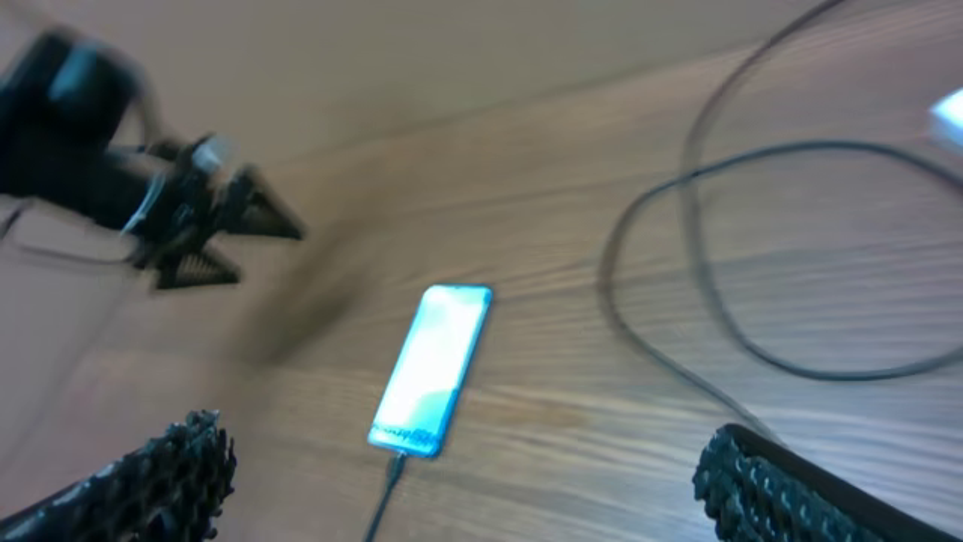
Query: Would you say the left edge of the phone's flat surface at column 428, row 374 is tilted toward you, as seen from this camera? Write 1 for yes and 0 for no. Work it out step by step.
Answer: Normal (right, down, forward): (-0.47, -0.55, -0.69)
Result: 0
